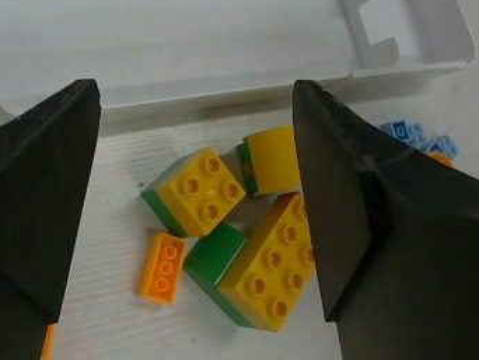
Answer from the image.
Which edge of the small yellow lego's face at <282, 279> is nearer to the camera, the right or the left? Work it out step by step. Normal (right, down, forward): x=0.46, y=-0.16, z=-0.87
Result: Left
